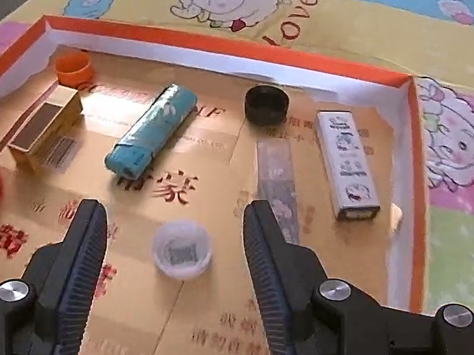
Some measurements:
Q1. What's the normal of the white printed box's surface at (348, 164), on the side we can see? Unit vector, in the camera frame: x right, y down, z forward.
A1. (0.03, -0.62, -0.78)

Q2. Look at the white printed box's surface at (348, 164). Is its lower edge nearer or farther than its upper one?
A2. nearer

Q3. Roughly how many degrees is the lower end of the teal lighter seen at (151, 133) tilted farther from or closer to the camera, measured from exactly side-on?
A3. closer by 37°

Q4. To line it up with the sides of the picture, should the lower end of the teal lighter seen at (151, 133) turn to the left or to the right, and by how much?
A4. turn it right by 37°

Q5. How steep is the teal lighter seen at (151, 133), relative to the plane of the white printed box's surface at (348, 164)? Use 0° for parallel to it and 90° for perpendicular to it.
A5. 1°

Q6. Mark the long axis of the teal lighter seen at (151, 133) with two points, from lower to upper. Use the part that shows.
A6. (116, 178) and (185, 87)

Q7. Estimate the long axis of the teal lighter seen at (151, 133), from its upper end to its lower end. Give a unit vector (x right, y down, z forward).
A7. (-0.35, 0.71, -0.61)

